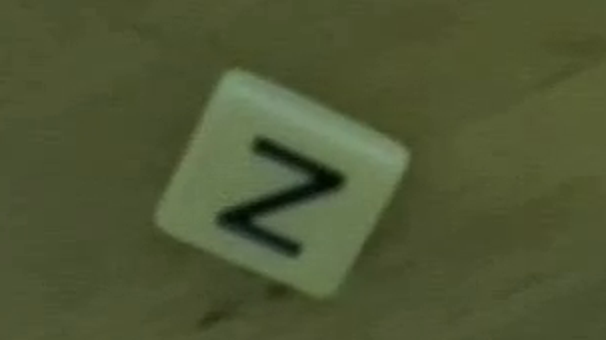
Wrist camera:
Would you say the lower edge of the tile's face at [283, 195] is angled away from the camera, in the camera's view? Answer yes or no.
Yes

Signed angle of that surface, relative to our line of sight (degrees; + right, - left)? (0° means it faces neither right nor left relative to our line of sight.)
-14

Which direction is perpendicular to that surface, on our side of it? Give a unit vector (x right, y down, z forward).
(-0.21, 0.45, -0.87)

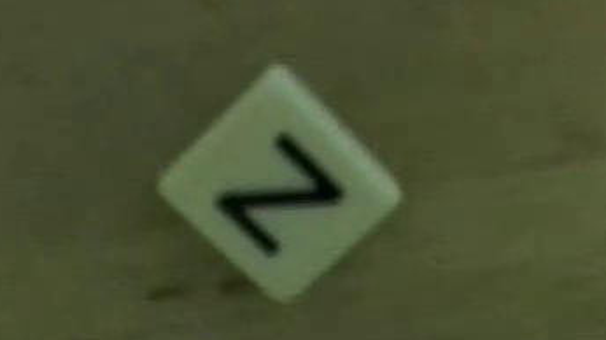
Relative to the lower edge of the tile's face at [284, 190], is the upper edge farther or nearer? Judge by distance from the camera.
Nearer

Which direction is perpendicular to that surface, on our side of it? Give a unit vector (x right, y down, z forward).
(-0.11, 0.32, -0.94)

